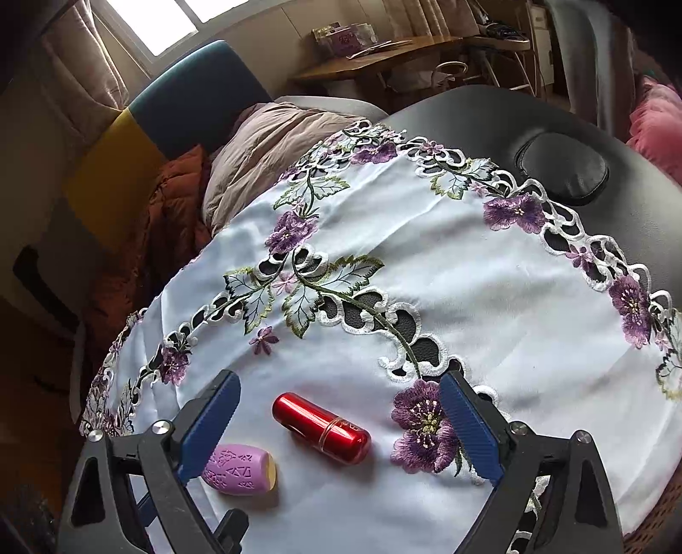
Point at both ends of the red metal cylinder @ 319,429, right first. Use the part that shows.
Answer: 366,455 and 275,399
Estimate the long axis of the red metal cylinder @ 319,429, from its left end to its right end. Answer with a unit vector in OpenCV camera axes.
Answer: [0.80, 0.18, -0.57]
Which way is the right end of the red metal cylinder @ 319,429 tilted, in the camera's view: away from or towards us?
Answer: towards
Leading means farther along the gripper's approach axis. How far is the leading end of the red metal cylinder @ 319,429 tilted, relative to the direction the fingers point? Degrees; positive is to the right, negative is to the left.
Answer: -53
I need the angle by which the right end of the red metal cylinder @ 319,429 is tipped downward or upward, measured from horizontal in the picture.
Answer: down by 31 deg
